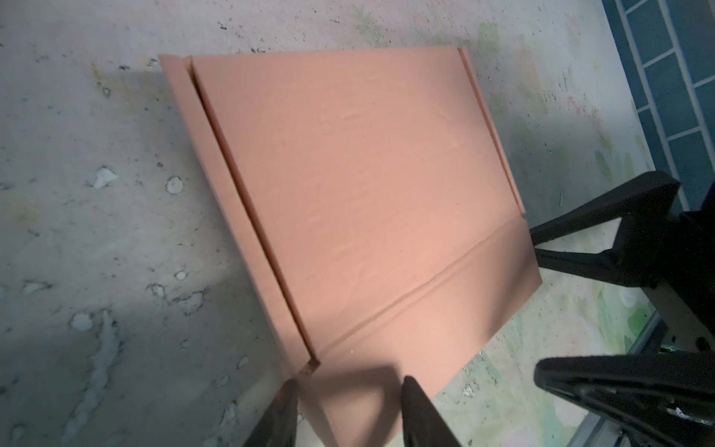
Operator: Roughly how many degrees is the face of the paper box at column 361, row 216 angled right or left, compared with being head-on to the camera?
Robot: right by 31 degrees
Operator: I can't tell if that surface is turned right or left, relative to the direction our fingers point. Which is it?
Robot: right
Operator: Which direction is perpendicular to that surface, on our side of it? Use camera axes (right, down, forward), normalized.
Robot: (0.49, -0.24, -0.84)
